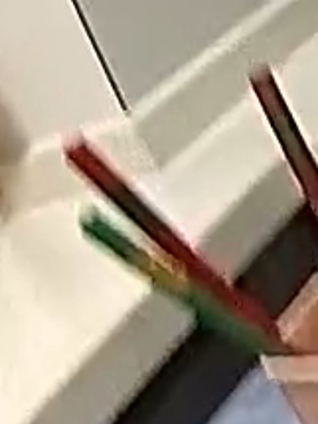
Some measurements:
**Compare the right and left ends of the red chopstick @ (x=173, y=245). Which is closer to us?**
The left end.

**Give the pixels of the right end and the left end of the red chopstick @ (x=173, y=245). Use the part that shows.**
(x=284, y=347) and (x=65, y=141)

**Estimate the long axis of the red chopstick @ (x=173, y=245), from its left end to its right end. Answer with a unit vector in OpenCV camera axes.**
x=0.71, y=0.66, z=0.25

